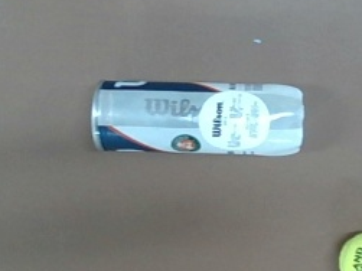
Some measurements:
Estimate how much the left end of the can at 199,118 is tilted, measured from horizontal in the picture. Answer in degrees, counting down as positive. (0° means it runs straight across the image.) -2
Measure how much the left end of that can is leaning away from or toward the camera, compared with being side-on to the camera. 5° away
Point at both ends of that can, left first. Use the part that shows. 91,115 and 303,121
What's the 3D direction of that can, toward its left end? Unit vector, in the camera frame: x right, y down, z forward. x=-0.99, y=-0.03, z=0.11
